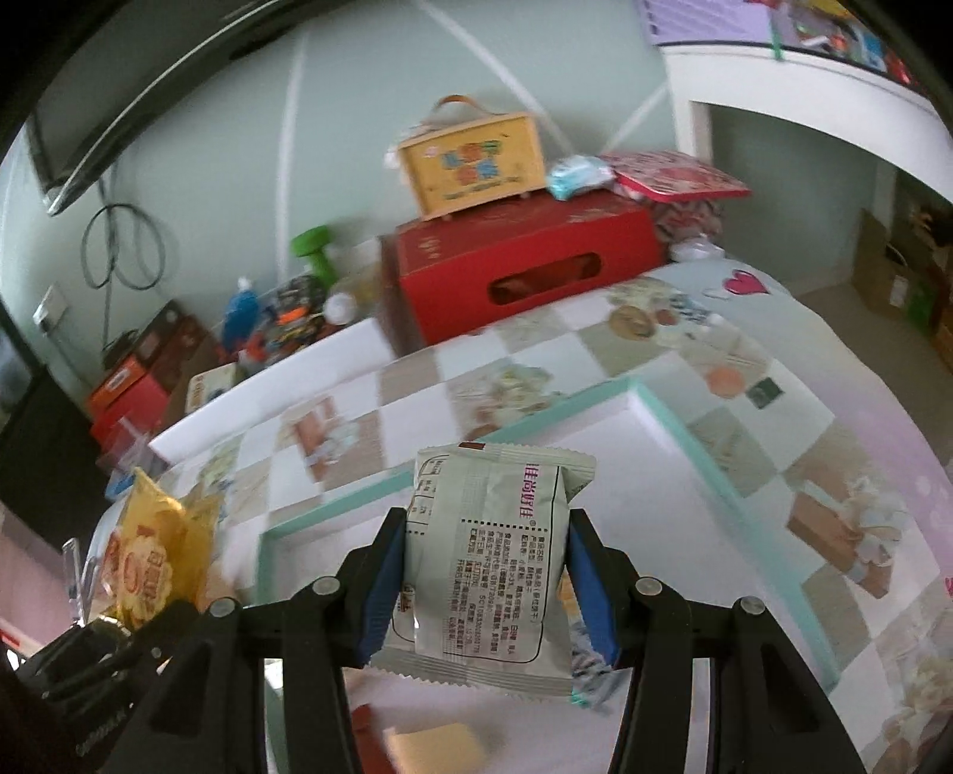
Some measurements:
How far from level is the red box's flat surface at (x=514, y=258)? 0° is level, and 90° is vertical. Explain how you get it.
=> Normal (right, down, forward): [0.11, 0.32, -0.94]
Up: [-0.29, -0.69, -0.67]
Result: 68 deg
